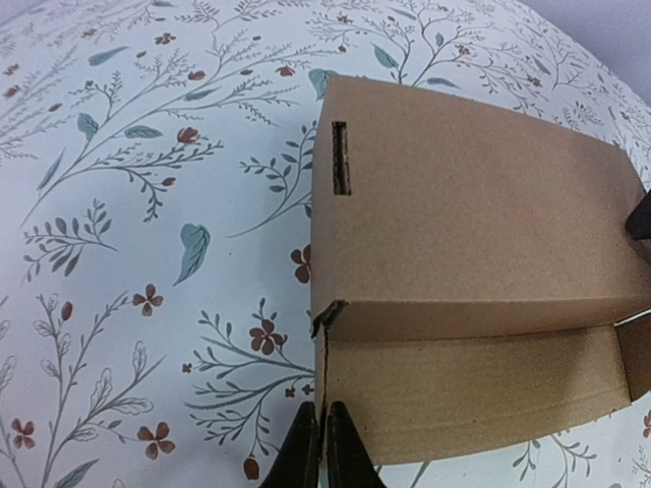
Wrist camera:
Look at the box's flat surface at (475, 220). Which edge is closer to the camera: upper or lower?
lower
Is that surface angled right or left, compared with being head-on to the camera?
right
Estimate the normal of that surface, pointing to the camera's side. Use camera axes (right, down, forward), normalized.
x=0.15, y=-0.42, z=-0.90
